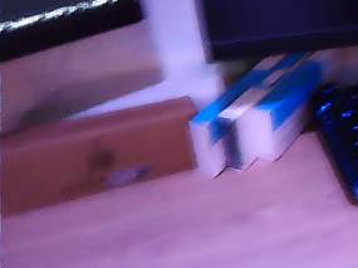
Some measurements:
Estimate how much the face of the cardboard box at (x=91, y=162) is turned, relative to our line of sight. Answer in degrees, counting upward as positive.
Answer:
-33
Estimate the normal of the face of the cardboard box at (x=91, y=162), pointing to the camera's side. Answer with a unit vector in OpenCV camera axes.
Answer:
(0.08, 0.50, -0.86)
